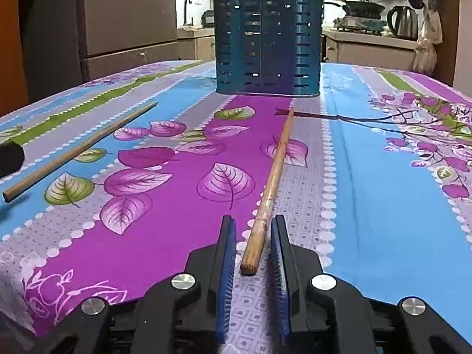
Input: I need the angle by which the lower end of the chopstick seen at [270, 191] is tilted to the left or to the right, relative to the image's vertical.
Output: to the left by 15 degrees
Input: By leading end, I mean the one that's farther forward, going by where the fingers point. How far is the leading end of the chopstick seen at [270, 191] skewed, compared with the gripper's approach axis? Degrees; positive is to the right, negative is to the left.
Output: 12
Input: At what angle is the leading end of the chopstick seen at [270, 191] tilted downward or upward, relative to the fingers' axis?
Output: upward by 8 degrees
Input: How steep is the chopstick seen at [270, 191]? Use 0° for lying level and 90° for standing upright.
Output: 0 degrees
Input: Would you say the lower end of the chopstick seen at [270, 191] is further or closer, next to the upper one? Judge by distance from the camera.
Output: closer
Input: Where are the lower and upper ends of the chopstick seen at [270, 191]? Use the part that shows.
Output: [246, 275] and [293, 105]
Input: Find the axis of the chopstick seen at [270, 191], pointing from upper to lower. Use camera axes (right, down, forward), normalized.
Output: (-0.24, 0.47, -0.85)
